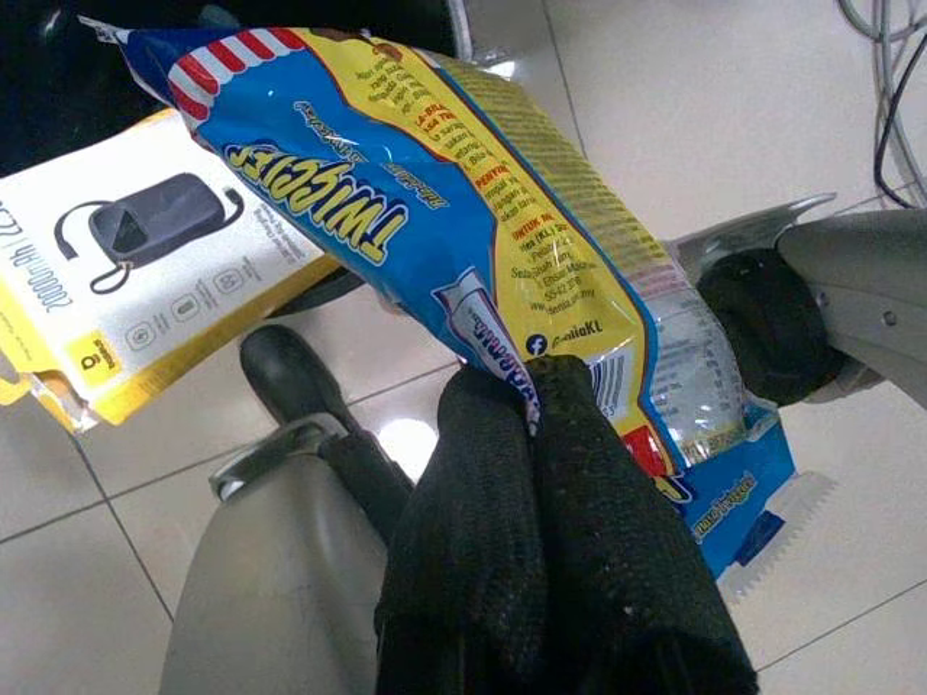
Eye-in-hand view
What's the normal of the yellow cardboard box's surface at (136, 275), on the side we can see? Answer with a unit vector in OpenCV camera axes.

x=0.36, y=0.02, z=-0.93

